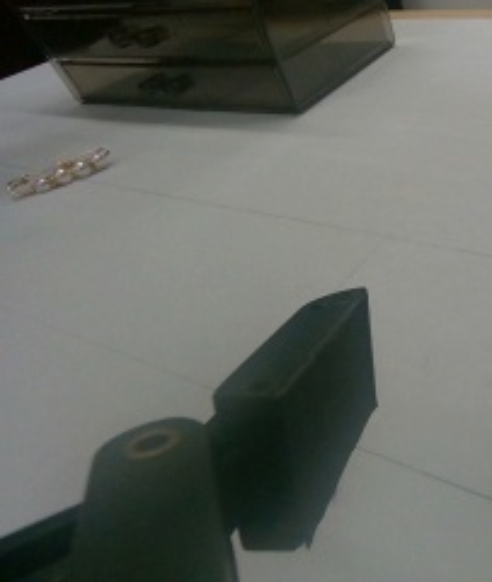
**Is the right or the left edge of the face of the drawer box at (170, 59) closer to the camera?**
right

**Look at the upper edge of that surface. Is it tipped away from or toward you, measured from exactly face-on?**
toward

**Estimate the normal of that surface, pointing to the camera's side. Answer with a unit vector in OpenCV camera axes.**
x=-0.62, y=0.66, z=-0.42

